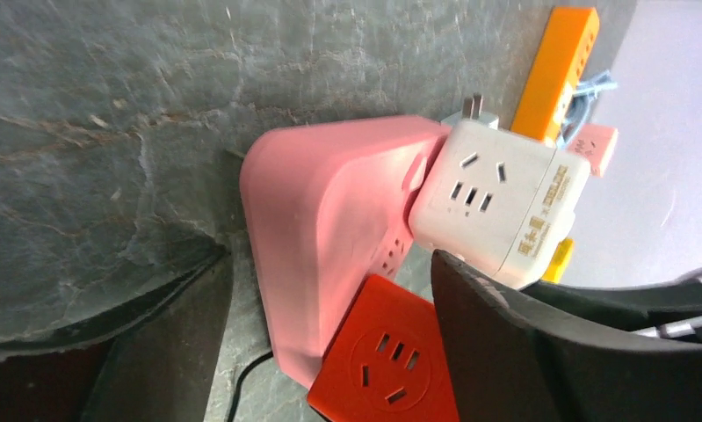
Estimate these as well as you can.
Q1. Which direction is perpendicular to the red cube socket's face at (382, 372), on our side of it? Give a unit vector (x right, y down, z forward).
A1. [-0.25, -0.29, -0.92]

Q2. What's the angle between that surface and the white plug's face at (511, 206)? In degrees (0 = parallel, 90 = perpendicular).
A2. 3°

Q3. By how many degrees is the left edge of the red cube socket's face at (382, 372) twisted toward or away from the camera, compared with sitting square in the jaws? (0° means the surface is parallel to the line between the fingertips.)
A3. away from the camera by 17°

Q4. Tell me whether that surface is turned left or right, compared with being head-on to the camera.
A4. left

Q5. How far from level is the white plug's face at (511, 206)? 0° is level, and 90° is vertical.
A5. 75°

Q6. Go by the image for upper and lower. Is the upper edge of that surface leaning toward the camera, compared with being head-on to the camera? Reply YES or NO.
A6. NO

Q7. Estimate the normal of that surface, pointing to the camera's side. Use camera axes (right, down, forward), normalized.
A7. [-0.24, -0.24, -0.94]

